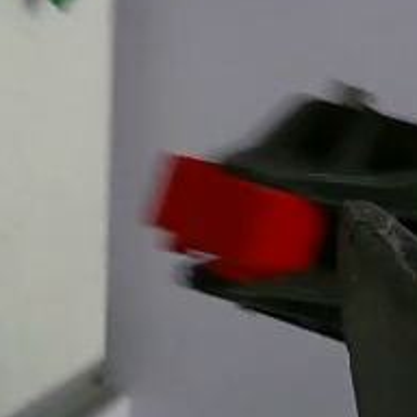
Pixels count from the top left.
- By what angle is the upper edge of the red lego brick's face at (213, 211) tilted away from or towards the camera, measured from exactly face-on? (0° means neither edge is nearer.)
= 3° towards
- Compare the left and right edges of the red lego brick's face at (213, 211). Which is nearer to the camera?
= Right
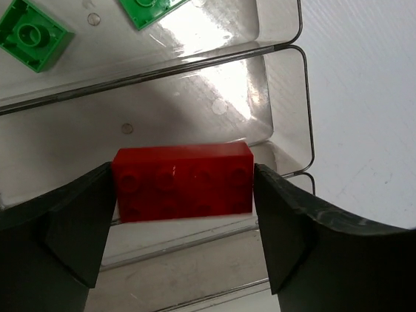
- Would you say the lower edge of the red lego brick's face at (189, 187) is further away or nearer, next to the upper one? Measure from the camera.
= Further away
